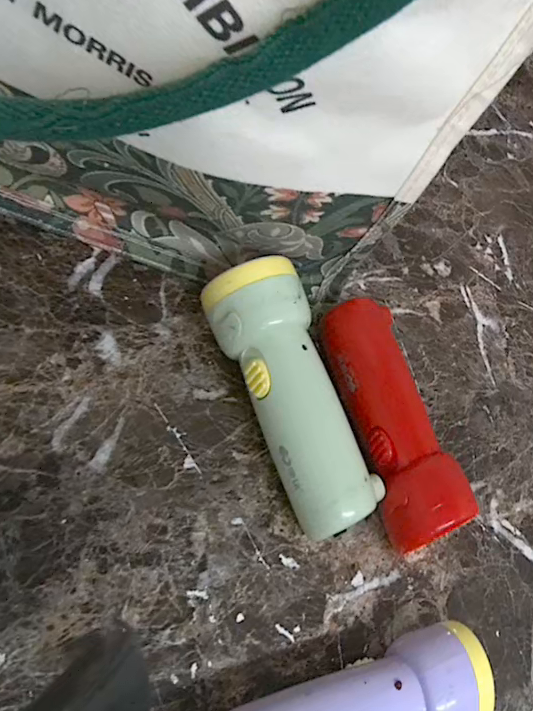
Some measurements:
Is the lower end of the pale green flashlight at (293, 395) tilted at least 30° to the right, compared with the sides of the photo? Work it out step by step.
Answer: Ends: lower (344, 529); upper (242, 263)
Result: No
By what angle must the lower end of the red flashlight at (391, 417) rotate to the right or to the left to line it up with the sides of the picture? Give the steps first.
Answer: Ends: lower (437, 539); upper (347, 301)
Result: Turn it to the left by 21°
